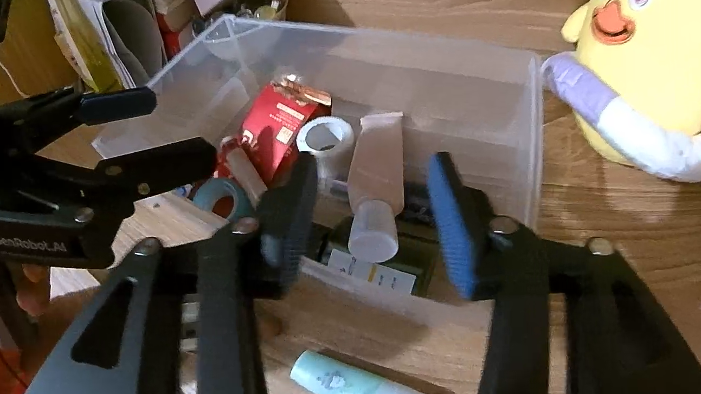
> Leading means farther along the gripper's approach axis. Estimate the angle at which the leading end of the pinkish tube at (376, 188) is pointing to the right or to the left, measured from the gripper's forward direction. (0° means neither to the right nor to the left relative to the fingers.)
2 degrees right.
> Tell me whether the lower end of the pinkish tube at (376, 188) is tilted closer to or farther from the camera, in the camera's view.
Closer.
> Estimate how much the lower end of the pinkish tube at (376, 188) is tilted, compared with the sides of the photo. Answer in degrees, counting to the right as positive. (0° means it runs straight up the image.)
-2
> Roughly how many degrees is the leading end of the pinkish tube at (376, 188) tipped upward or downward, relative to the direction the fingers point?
1 degree up.
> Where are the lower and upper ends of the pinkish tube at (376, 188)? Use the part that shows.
(374, 264) and (379, 111)
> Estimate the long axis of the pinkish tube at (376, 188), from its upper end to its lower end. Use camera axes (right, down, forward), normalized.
x=-0.09, y=0.58, z=-0.81
